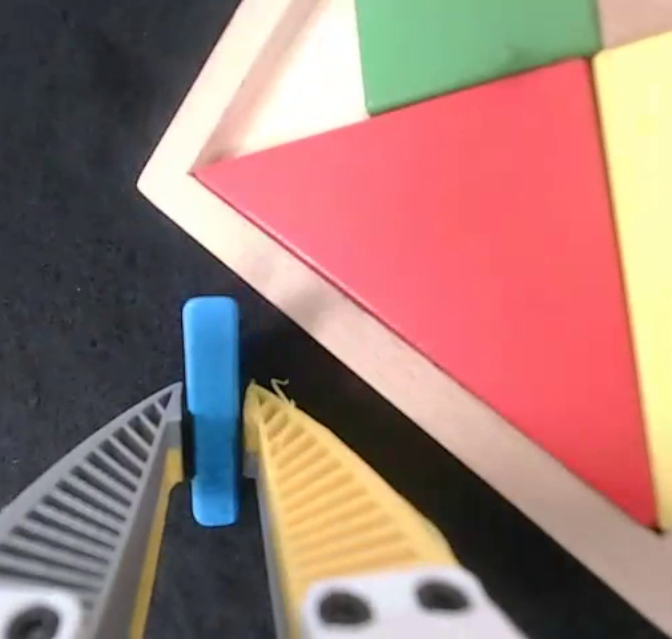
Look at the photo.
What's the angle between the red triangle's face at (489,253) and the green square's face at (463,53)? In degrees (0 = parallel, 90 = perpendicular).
1°
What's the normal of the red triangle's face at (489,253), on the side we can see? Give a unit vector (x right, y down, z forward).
x=-0.33, y=-0.04, z=-0.94
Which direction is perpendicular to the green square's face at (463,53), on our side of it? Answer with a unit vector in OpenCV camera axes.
x=-0.31, y=-0.05, z=-0.95
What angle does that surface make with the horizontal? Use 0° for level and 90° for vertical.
3°
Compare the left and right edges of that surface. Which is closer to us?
right
